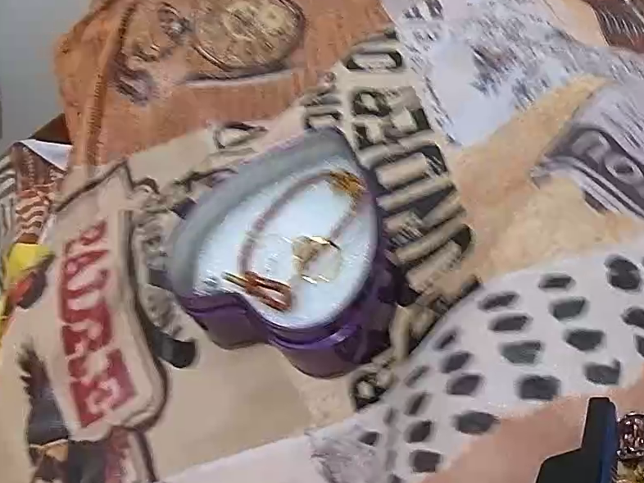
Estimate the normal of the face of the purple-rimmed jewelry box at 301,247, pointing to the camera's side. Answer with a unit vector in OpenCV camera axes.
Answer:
[-0.34, -0.63, -0.70]
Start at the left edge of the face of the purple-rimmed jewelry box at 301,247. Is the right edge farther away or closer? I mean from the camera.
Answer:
closer
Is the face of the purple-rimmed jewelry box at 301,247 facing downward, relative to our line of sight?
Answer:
no
